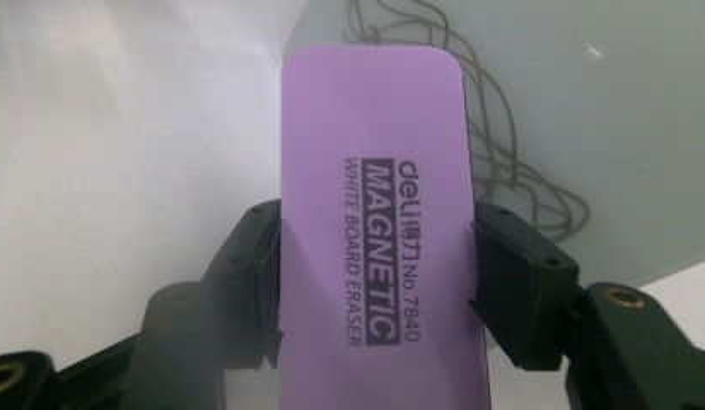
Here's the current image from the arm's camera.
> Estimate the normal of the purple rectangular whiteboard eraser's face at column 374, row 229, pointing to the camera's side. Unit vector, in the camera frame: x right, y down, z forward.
x=0.05, y=-0.17, z=-0.98
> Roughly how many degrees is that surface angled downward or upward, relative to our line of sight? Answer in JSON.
{"direction": "up", "degrees": 6}
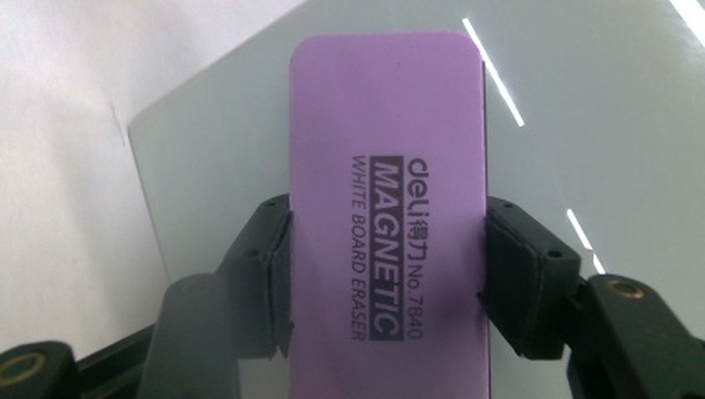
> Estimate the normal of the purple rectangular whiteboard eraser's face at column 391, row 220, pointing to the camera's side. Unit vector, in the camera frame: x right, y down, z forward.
x=-0.05, y=-0.05, z=-1.00
